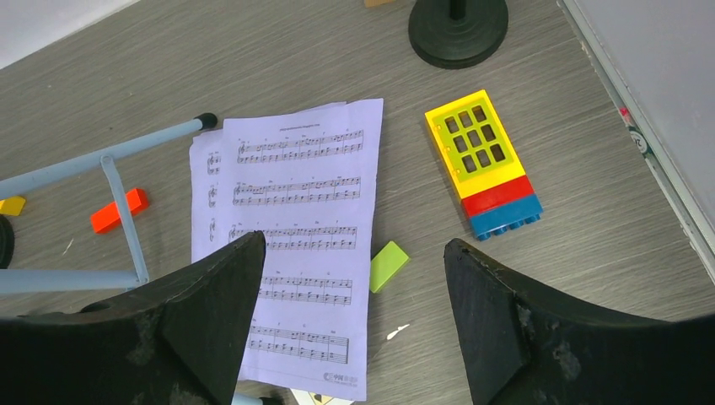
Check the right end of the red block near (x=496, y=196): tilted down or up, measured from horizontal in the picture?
up
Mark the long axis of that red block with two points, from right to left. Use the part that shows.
(x=530, y=183) and (x=463, y=209)
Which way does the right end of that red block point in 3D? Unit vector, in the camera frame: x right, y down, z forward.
[0.92, -0.36, -0.15]
